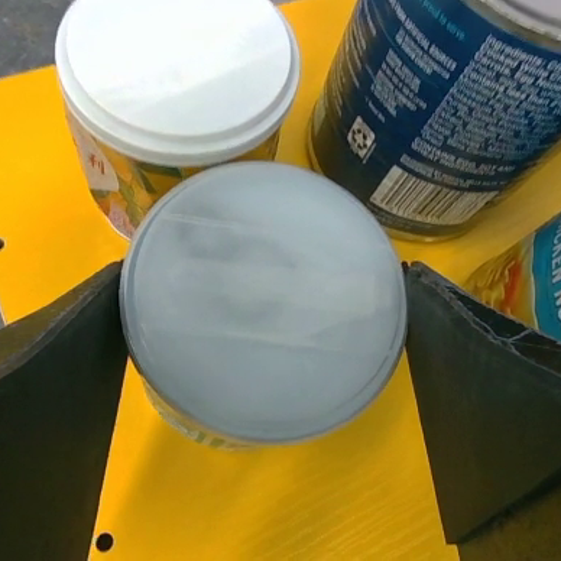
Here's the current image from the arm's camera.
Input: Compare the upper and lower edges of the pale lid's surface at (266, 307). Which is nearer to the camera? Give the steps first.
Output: Normal (right, down, forward): (0.13, -0.29, -0.95)
Result: lower
